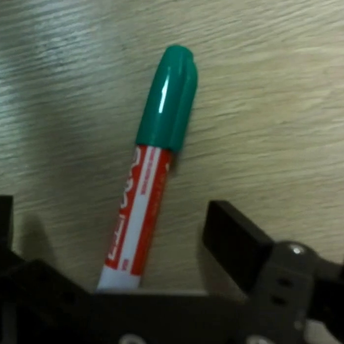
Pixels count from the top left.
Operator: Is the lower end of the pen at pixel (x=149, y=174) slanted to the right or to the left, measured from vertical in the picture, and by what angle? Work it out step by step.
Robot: Ends: lower (x=118, y=296); upper (x=181, y=46)
Result: 14° left
